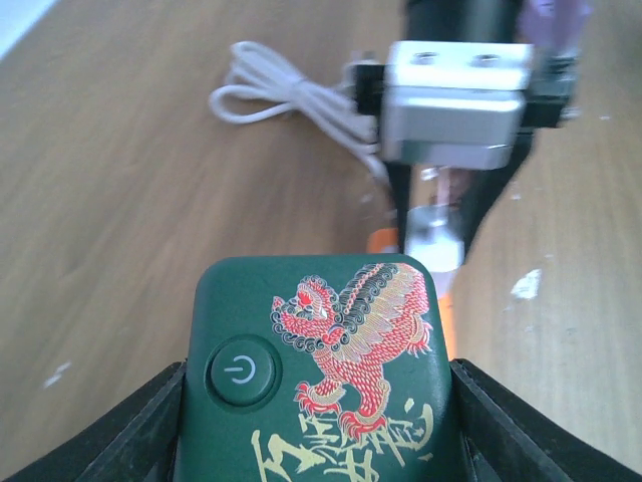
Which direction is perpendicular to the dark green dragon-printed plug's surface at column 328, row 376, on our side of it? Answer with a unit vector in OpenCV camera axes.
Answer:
(0.03, -0.51, -0.86)
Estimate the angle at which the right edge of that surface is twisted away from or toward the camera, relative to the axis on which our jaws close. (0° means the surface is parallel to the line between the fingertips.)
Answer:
2° away.
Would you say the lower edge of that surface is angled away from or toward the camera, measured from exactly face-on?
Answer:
Toward.
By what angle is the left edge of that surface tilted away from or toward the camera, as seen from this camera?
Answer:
3° toward.
